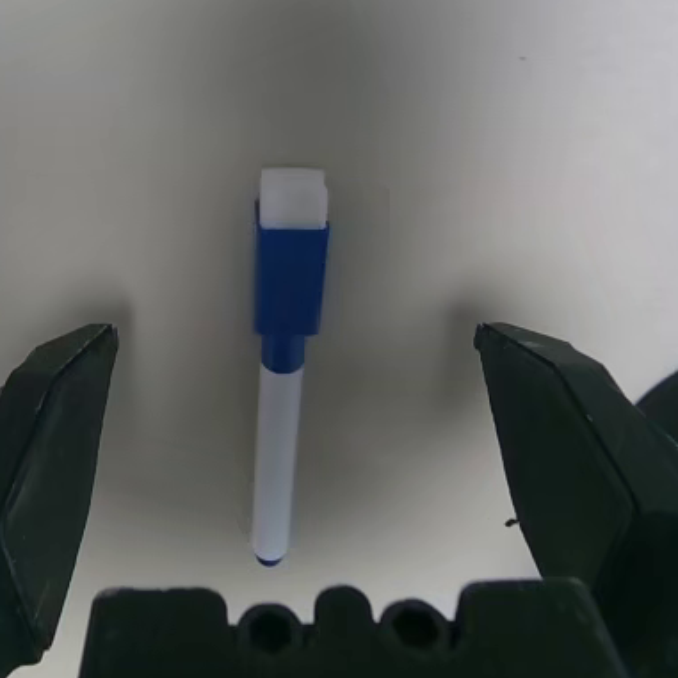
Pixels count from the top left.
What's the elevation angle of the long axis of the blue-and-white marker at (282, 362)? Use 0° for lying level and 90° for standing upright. 3°
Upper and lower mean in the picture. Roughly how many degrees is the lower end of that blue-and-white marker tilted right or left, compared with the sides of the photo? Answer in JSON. {"direction": "left", "degrees": 4}
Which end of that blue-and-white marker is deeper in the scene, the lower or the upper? Lower
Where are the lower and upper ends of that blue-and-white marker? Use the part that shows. (269, 565) and (294, 168)
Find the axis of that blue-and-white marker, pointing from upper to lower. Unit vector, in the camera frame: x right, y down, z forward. [-0.10, 0.73, 0.67]
